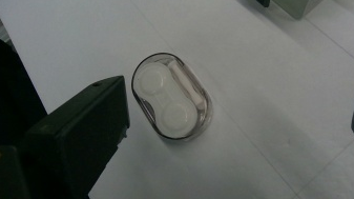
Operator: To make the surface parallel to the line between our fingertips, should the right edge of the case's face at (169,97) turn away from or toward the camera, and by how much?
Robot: turn it away from the camera by 7°
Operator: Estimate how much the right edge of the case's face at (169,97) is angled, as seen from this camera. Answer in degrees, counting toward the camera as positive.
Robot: 18
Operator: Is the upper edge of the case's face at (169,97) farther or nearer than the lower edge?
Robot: farther
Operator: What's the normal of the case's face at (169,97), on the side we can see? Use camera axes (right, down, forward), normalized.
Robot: [-0.27, -0.19, -0.94]
